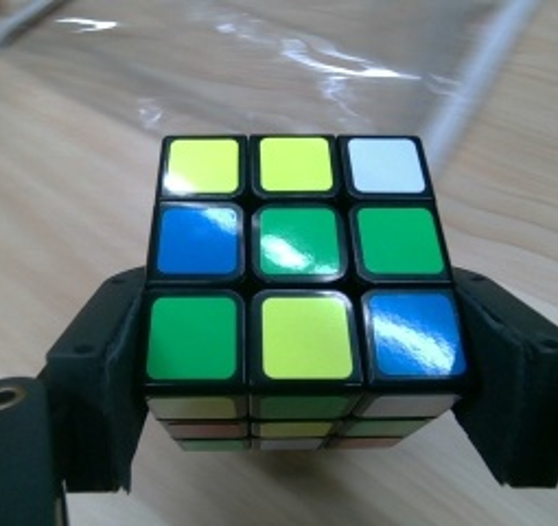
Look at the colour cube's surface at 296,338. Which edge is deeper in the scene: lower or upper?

upper

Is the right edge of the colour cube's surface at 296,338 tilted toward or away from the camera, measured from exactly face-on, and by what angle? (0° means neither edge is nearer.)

away by 5 degrees

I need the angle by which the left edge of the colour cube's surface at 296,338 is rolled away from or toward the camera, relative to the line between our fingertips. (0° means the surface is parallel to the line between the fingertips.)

0 degrees

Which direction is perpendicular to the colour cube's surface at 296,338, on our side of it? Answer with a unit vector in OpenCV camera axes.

[0.05, -0.49, -0.87]

